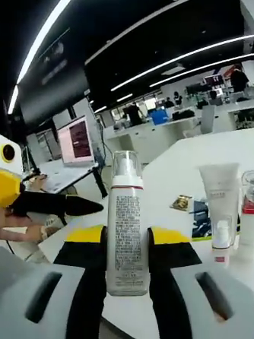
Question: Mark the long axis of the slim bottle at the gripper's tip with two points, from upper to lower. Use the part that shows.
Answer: (126, 151) and (127, 295)

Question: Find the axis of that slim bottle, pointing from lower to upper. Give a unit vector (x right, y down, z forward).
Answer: [-0.01, -0.79, 0.61]

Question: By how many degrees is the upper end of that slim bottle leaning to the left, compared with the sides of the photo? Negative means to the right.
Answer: 1

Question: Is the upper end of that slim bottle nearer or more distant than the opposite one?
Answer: More distant

